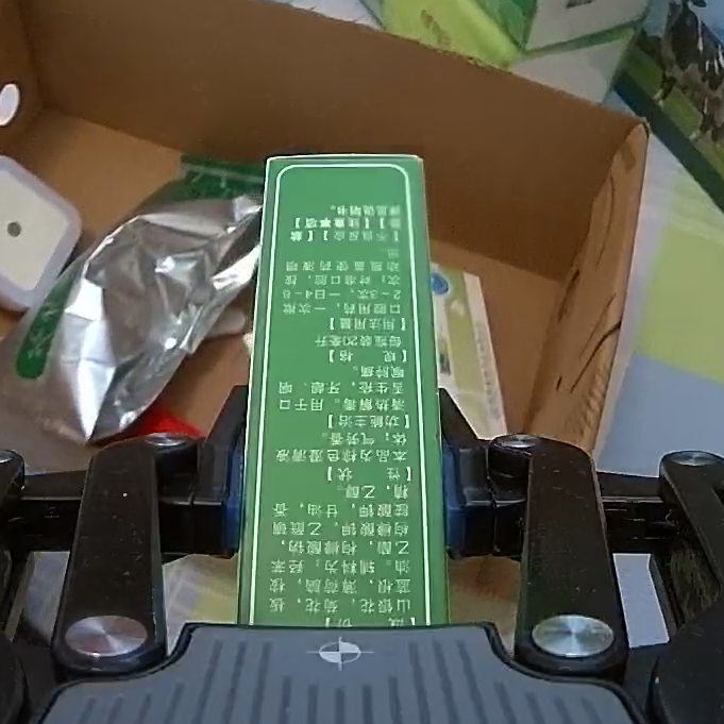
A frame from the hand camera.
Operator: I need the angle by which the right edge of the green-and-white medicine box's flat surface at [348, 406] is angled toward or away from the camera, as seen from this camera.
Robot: Toward by 2°.
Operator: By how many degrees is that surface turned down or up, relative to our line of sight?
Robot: Up by 25°.
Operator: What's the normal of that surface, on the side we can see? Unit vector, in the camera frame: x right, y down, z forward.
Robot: (-0.01, -0.47, -0.88)
